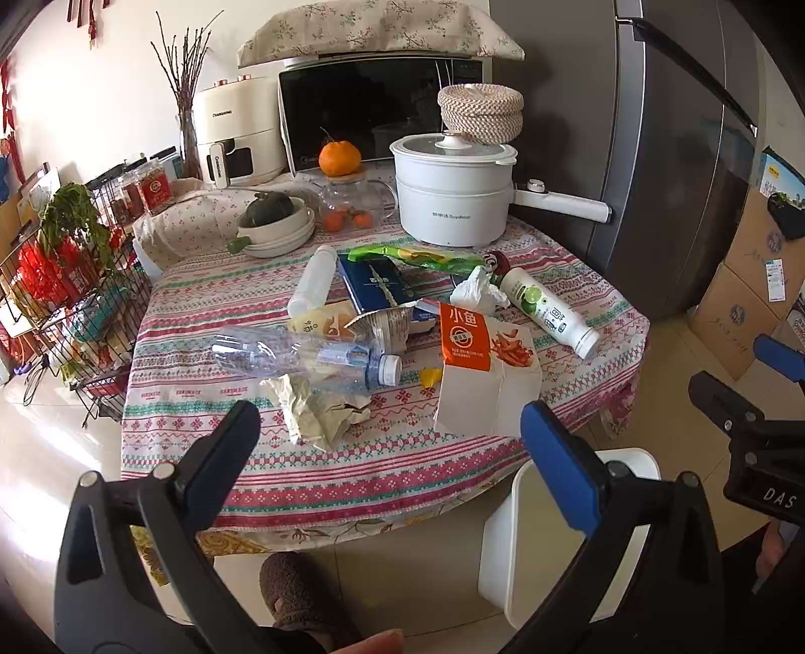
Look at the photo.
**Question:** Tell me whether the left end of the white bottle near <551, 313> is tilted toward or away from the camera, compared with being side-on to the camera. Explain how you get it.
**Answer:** Ends: left <505, 275>; right <595, 353>
Axis, right to left (right, down, forward): (-0.51, -0.62, 0.59)
Result: away

